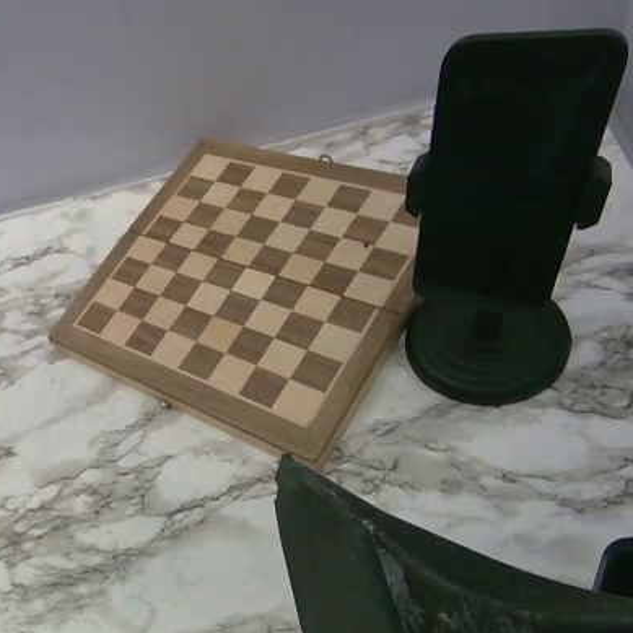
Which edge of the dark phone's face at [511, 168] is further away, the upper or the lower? Lower
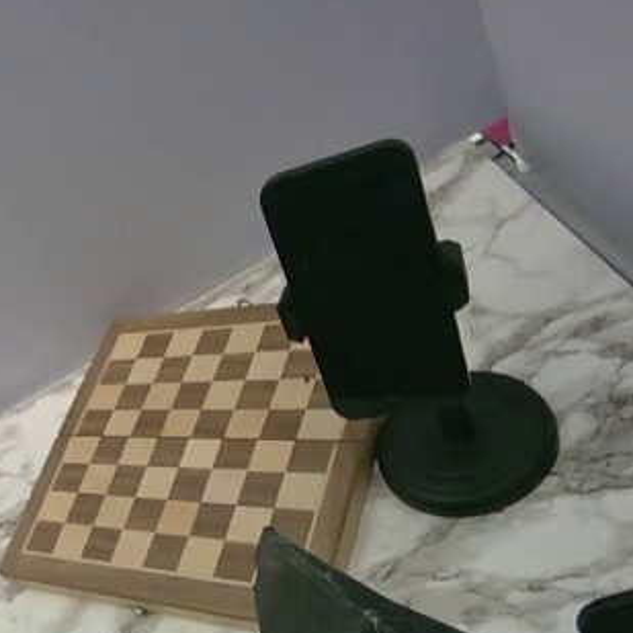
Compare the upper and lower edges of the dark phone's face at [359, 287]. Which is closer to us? Upper
